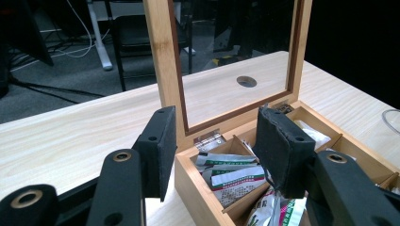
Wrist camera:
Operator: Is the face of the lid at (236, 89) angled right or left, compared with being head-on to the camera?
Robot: right
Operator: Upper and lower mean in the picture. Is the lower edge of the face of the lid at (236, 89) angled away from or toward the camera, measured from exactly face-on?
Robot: away
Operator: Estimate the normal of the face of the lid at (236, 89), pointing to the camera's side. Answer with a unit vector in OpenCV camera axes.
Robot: x=0.53, y=0.31, z=-0.79
